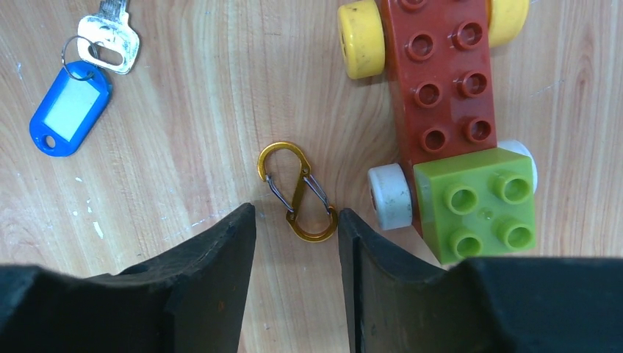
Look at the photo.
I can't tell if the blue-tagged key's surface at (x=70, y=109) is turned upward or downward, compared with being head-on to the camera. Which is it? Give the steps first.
Normal (right, down, forward): x=-0.01, y=0.29, z=-0.96
Result: Down
